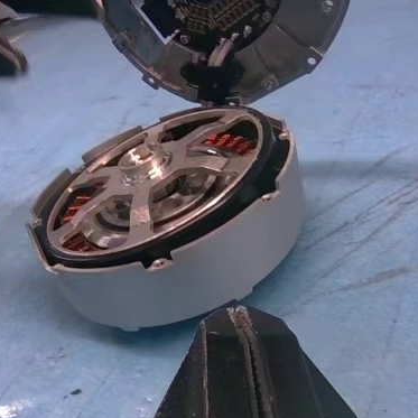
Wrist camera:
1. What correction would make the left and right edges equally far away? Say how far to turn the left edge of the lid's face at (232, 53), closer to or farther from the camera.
Turn it 18 degrees closer to the camera.
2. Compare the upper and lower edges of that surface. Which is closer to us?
The upper edge.
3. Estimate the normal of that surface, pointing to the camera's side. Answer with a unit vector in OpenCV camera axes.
(-0.34, 0.48, -0.81)
